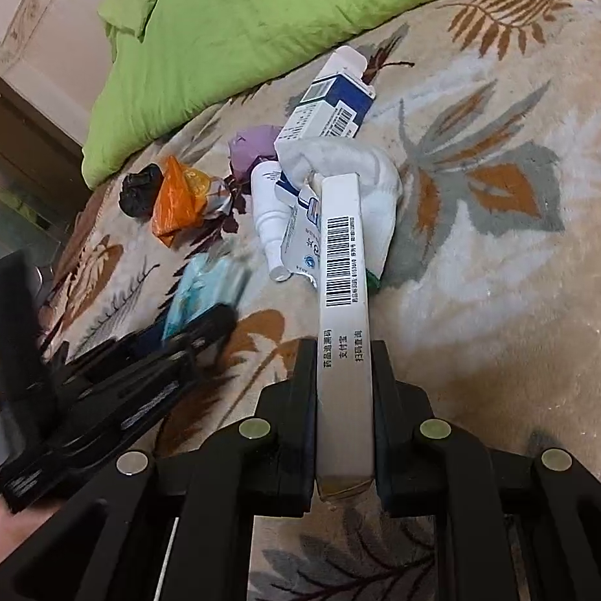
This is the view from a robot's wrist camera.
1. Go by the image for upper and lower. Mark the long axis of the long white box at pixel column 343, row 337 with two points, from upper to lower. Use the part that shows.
column 339, row 172 and column 346, row 500
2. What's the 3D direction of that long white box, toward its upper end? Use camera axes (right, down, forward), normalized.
x=0.04, y=-0.86, z=0.51
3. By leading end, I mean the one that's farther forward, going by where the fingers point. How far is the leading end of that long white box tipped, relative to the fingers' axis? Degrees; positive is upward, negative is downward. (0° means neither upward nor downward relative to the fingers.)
37
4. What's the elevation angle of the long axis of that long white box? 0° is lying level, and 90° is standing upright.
2°
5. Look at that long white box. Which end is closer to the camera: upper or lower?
The lower end
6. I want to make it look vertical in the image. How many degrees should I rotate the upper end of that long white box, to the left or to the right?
Turn it to the right by 1°
